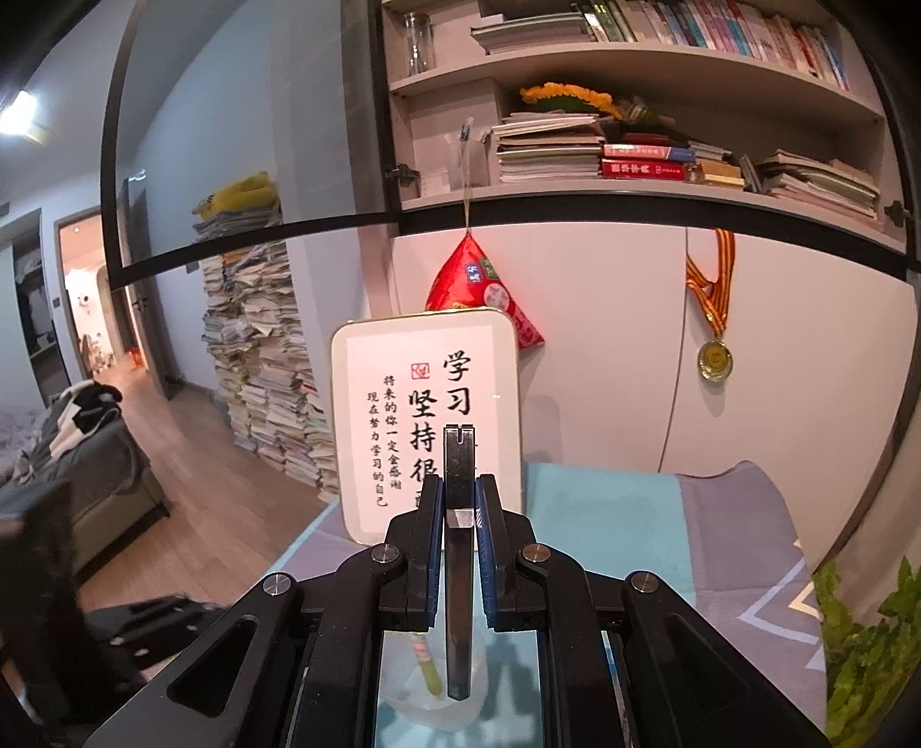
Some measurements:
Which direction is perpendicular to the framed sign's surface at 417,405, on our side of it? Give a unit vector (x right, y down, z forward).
[-0.13, -0.04, -0.99]

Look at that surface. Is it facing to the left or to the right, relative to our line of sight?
left

